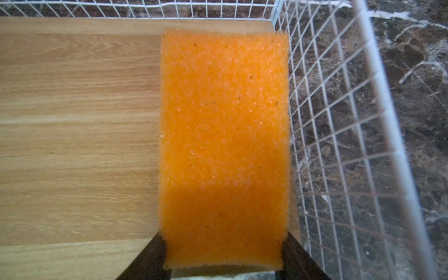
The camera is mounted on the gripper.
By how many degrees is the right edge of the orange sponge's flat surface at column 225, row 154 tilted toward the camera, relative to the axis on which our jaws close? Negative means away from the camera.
1
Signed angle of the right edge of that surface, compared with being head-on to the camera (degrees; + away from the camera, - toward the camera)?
1
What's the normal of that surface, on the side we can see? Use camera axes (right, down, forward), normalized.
x=0.01, y=-0.08, z=-1.00
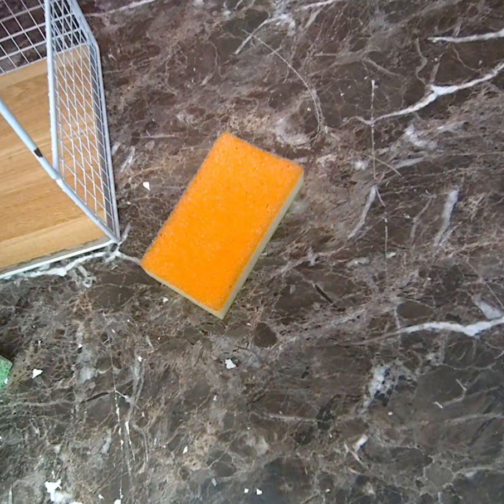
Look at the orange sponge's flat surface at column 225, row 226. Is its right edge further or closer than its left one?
closer
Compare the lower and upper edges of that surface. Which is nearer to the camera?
the lower edge
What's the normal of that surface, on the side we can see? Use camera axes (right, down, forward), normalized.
x=-0.12, y=-0.42, z=-0.90
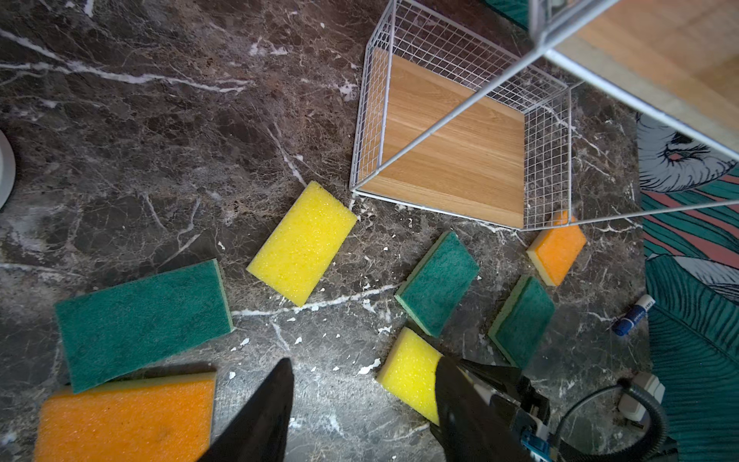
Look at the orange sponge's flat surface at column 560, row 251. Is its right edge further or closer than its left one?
further
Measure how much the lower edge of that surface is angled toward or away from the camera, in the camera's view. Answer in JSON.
{"direction": "toward", "degrees": 4}
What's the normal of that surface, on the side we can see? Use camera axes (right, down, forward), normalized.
x=0.37, y=-0.08, z=-0.92
